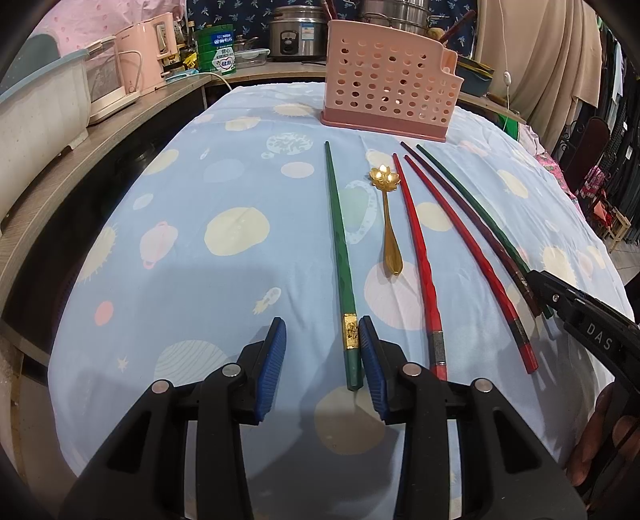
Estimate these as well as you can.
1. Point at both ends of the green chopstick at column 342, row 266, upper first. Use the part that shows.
column 326, row 141 and column 355, row 390
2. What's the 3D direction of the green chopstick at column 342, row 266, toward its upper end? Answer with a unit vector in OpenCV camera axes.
(-0.04, -0.79, 0.61)
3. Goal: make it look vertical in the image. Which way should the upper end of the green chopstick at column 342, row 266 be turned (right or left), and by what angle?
turn it 7 deg right
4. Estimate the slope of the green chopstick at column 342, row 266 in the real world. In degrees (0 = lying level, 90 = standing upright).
1 deg
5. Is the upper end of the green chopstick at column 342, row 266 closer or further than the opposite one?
further
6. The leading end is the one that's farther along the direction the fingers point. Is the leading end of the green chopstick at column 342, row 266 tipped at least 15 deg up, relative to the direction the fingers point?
yes
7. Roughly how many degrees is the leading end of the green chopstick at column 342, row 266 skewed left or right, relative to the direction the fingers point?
3 deg left
